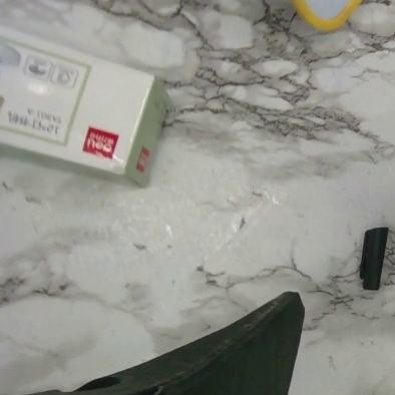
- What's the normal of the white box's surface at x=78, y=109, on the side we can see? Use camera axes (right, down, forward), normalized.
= x=-0.11, y=-0.12, z=-0.99
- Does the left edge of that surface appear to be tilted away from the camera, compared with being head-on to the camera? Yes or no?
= Yes.
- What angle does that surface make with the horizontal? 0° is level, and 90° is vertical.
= 1 degree.
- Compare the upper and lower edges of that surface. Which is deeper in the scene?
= The upper edge.
